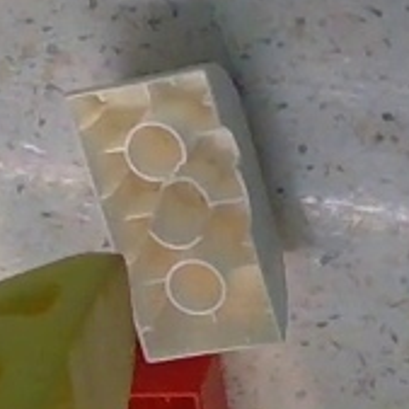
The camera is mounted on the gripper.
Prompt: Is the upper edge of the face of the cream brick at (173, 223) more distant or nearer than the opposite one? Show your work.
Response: Normal (right, down, forward): [-0.17, 0.46, -0.87]
Result: Nearer.

